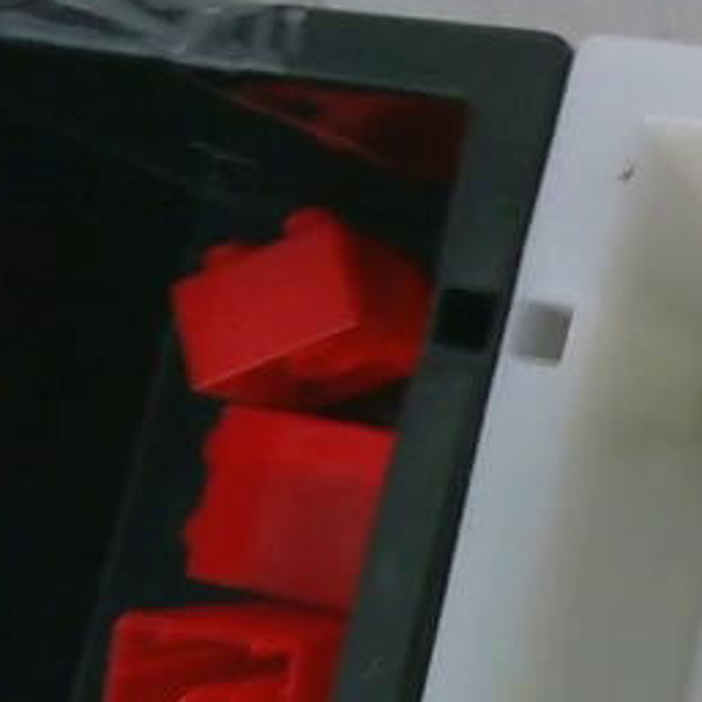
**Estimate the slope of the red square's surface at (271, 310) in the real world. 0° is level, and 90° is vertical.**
2 degrees

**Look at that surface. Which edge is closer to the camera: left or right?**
right

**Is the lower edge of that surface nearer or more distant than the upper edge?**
nearer

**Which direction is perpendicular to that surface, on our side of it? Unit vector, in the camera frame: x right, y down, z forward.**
(-0.52, -0.16, -0.84)

